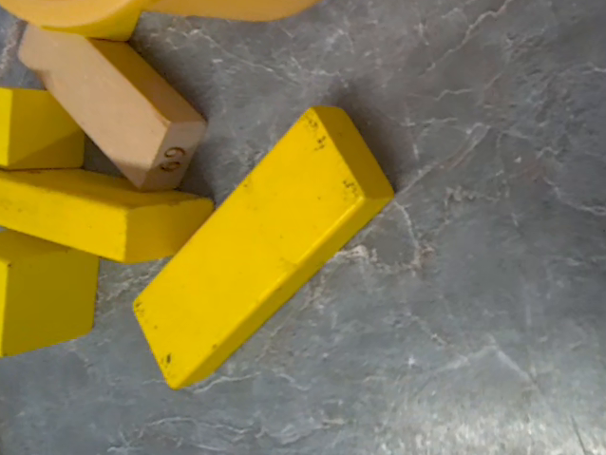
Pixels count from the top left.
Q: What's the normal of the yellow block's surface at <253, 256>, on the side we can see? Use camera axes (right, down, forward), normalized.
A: (-0.64, 0.12, -0.76)
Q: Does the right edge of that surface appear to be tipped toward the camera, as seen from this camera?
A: yes
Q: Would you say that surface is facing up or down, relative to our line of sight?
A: down
